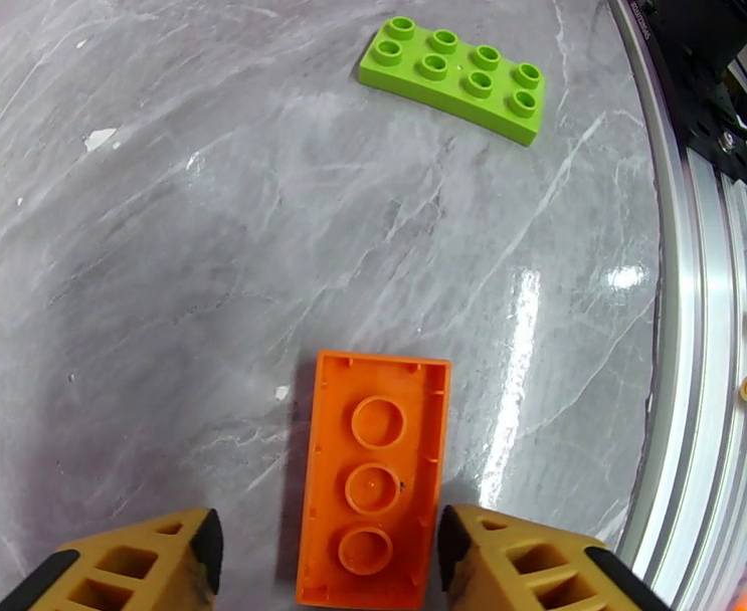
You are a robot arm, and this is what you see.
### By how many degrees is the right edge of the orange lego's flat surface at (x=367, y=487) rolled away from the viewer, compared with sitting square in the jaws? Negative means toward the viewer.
-3

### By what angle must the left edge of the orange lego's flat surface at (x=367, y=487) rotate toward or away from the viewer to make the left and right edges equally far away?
Turn it away from the viewer by 3°.

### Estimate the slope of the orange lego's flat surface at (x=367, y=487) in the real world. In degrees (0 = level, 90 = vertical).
2°.

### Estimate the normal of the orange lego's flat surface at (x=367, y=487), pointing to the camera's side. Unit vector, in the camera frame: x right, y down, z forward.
x=0.06, y=-0.24, z=-0.97

